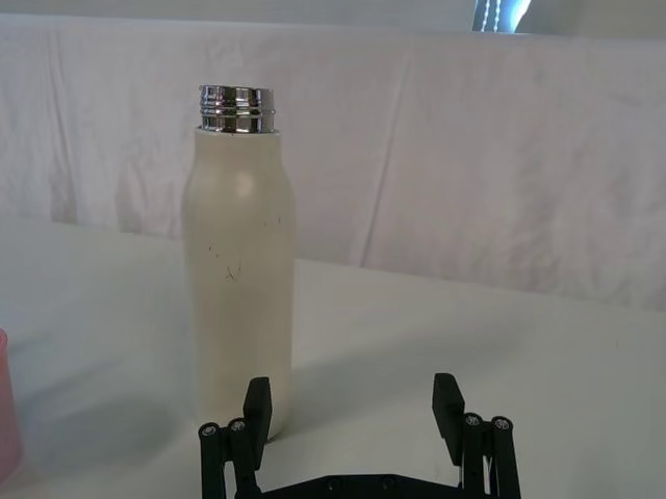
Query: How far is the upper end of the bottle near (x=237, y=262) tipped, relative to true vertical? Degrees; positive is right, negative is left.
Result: 0
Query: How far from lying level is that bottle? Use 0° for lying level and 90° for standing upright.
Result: 85°
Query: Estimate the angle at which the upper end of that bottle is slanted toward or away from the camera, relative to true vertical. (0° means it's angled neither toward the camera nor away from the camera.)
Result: 5° away
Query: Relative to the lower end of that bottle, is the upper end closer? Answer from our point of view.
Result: yes
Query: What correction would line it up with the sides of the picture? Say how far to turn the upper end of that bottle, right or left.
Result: turn it 1° right
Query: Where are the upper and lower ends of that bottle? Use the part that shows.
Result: (x=234, y=86) and (x=242, y=439)
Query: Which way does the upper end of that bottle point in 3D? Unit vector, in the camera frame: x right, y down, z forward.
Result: (0.04, -0.96, -0.26)
